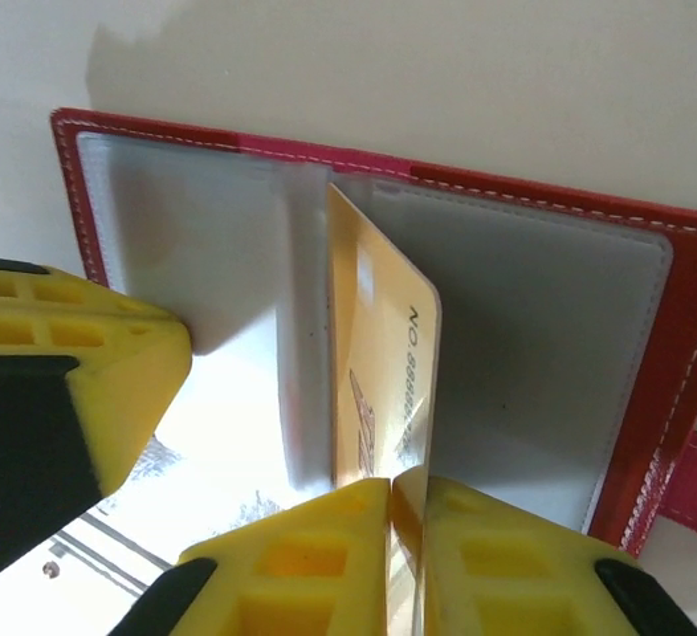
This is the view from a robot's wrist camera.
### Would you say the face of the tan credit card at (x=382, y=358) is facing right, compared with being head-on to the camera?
No.

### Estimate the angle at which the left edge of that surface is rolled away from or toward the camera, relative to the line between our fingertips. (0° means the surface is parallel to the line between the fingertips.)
Away by 68°.

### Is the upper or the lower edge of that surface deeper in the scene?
Lower.

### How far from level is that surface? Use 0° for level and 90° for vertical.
42°.

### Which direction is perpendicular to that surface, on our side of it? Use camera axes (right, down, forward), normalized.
[-0.96, 0.09, -0.27]

